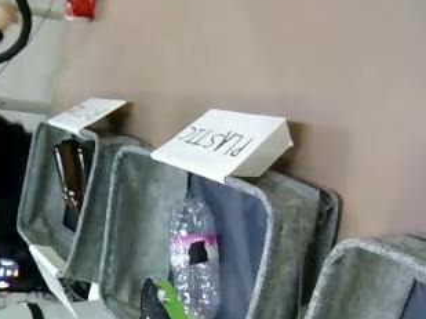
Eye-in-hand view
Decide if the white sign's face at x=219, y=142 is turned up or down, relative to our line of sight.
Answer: up
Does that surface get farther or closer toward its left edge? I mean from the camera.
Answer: farther
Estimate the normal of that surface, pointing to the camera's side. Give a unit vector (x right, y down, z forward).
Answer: (-0.35, -0.81, -0.47)
